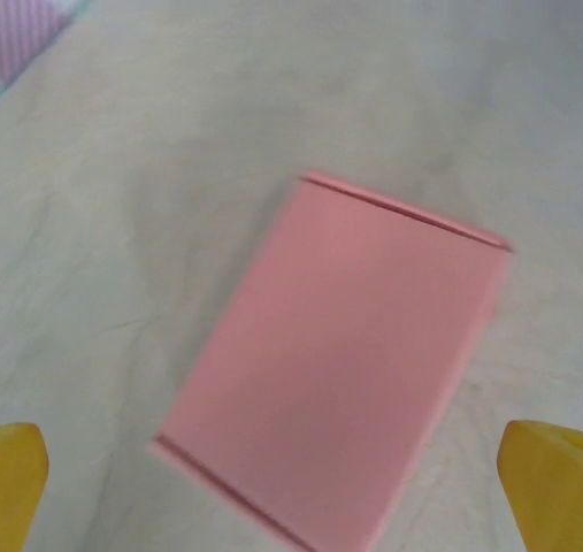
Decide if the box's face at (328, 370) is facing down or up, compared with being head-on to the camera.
Up
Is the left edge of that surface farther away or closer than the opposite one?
Farther away
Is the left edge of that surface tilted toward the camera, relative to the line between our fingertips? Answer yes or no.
No
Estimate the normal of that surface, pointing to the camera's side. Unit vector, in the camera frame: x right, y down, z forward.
[-0.26, -0.34, -0.90]
